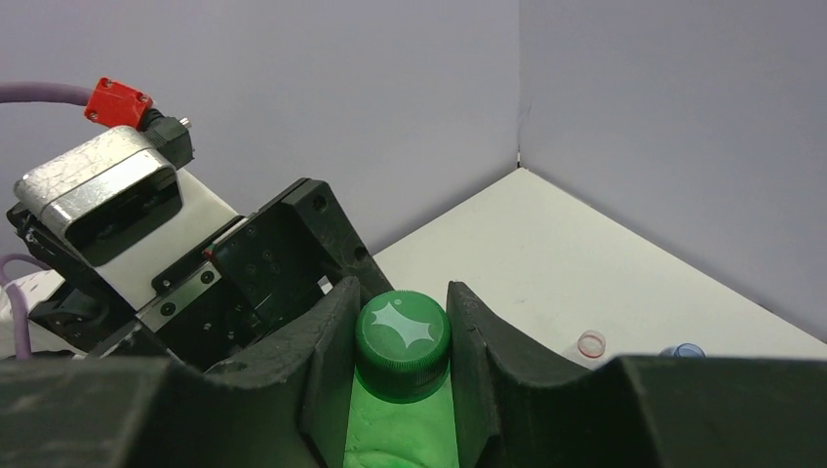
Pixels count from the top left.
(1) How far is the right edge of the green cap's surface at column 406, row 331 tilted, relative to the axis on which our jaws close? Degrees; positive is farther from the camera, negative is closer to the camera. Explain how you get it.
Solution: Normal (right, down, forward): x=0.04, y=-0.72, z=-0.69
Line between the fingertips: x=1.00, y=0.00, z=0.01
Result: 2
